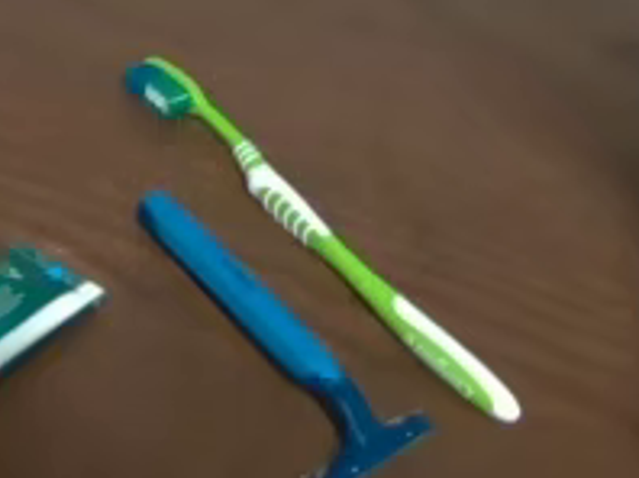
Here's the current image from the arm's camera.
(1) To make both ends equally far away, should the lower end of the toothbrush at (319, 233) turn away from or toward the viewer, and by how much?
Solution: turn it away from the viewer by 26 degrees
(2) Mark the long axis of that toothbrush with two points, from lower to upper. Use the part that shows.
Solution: (510, 427) and (144, 55)
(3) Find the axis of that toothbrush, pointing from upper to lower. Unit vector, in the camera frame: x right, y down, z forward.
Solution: (0.64, 0.65, -0.41)
